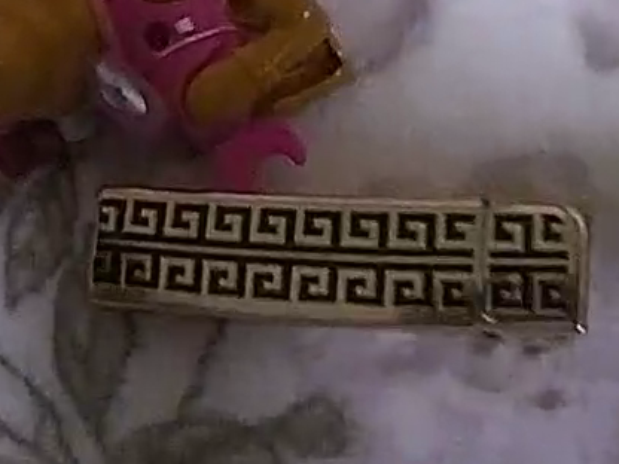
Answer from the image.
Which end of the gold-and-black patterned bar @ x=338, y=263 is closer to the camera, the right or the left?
The right end.

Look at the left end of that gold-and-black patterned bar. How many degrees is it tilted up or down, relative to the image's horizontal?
Up by 3 deg.

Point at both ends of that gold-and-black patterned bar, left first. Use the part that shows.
x=90, y=243 and x=587, y=270

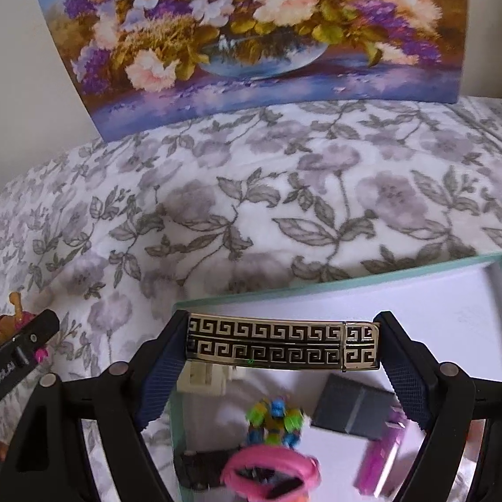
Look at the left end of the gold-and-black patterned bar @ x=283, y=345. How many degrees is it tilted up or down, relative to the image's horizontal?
Up by 3 deg.

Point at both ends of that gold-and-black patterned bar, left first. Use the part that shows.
x=186, y=335 and x=379, y=346

